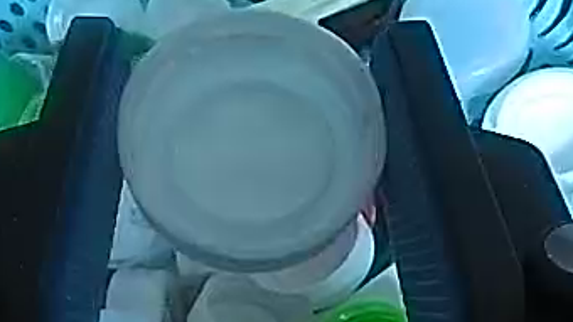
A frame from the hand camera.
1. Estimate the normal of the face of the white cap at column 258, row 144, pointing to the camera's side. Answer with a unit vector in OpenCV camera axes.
x=0.01, y=-0.27, z=-0.96
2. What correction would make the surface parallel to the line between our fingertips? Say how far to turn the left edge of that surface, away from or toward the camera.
Turn it toward the camera by 2°.
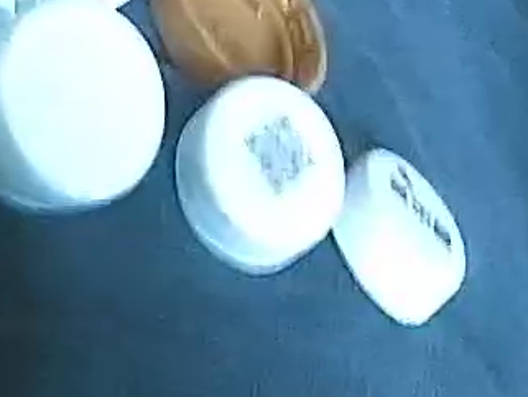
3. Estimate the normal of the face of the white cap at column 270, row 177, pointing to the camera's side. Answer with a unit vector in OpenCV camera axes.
x=0.49, y=-0.27, z=-0.83
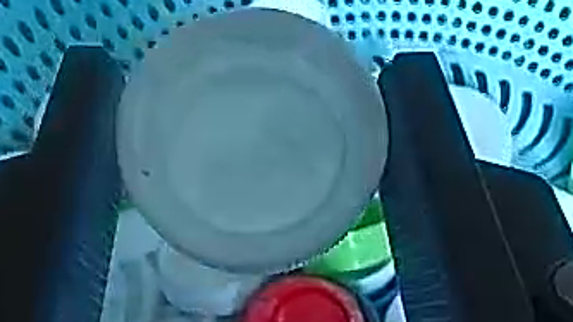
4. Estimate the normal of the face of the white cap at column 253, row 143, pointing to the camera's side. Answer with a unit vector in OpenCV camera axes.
x=-0.06, y=-0.13, z=-0.99
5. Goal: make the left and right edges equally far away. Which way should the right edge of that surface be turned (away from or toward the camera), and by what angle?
Turn it away from the camera by 5°.
